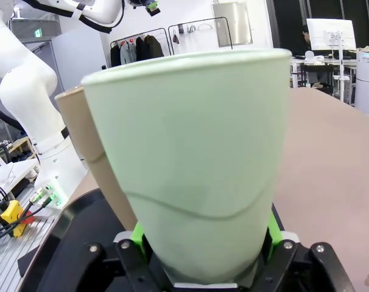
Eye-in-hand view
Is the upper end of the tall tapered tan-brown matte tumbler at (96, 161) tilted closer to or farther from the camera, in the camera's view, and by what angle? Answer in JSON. {"direction": "closer", "degrees": 32}
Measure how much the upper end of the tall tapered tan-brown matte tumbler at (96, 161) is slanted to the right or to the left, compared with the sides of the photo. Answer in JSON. {"direction": "left", "degrees": 25}
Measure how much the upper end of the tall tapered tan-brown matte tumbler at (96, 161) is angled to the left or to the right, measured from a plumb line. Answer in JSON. {"direction": "left", "degrees": 2}
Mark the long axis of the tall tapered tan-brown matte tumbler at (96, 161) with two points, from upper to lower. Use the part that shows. (67, 90) and (133, 229)
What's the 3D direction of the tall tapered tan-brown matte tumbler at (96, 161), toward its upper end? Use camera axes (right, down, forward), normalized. [-0.18, -0.83, -0.53]
